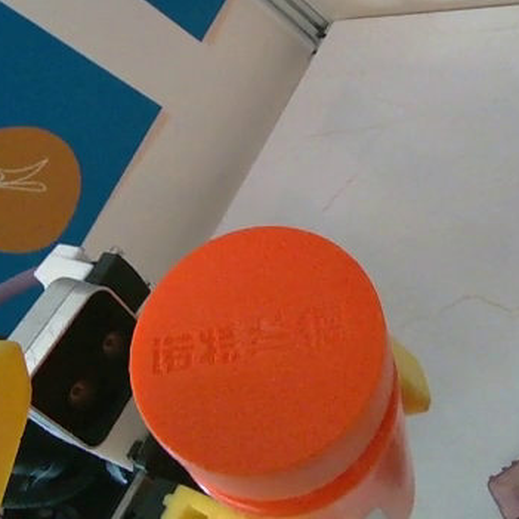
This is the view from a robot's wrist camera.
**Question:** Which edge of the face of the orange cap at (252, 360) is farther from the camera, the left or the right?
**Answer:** left

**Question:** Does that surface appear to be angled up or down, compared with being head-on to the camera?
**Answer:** up

